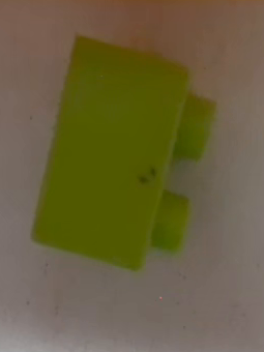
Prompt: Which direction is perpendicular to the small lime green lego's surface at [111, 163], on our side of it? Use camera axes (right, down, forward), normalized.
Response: x=-0.06, y=0.05, z=-1.00

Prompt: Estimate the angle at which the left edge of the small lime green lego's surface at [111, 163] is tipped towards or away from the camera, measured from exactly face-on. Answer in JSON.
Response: {"direction": "away", "degrees": 5}

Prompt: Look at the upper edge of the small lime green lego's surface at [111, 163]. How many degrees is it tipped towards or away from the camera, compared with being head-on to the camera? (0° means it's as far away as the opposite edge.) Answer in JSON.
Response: {"direction": "towards", "degrees": 2}

